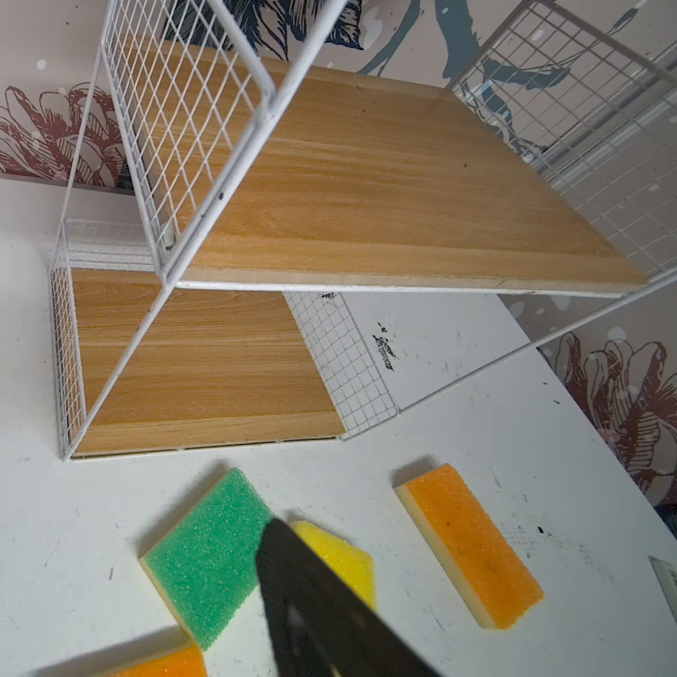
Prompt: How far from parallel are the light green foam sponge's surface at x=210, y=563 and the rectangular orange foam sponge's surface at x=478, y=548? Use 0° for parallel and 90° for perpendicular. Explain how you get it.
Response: Normal (right, down, forward): [0.63, -0.49, -0.61]
Other normal: [0.59, -0.51, -0.62]
Result: 3 degrees.

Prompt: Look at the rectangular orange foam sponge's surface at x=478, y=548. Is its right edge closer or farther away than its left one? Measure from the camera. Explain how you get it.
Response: Normal (right, down, forward): [0.59, -0.51, -0.62]
Result: Farther away.

